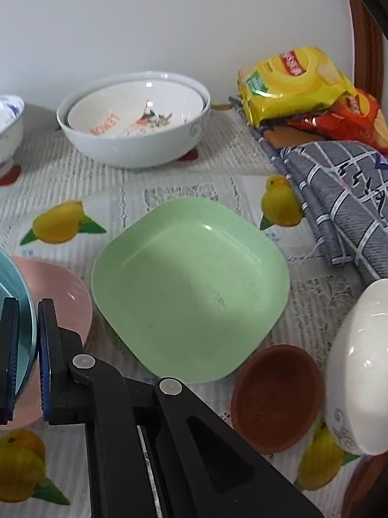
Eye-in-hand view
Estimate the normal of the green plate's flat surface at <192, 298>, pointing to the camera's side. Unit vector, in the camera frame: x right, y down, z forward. (0.09, -0.57, -0.82)
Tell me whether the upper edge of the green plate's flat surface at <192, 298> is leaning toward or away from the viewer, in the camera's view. Away.
